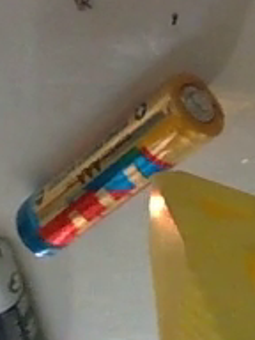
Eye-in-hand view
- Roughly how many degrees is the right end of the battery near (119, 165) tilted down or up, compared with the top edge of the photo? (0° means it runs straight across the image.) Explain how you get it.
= Ends: right (212, 91); left (22, 241)
Result: Up by 38°
